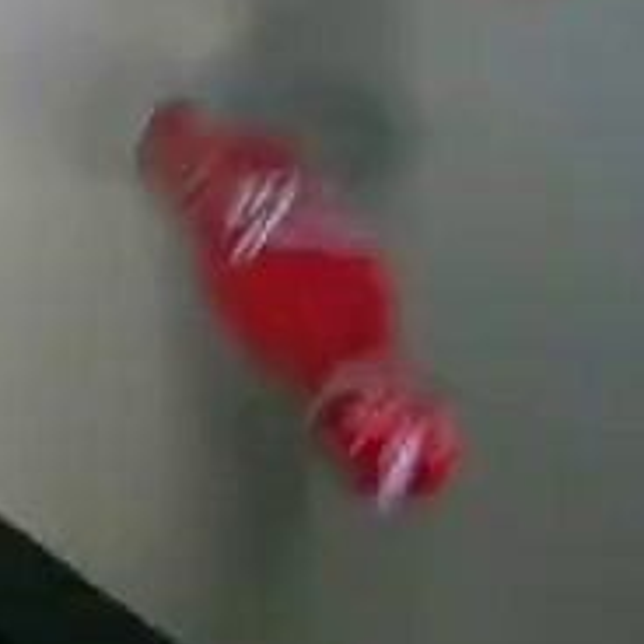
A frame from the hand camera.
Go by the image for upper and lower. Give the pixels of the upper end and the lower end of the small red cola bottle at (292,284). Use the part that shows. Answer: (182,95) and (419,498)
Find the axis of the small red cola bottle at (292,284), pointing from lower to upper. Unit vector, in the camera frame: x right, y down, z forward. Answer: [-0.36, -0.73, 0.57]
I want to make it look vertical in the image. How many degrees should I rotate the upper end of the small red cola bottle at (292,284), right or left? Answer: turn it right by 30°
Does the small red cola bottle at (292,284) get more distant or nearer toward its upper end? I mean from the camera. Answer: more distant
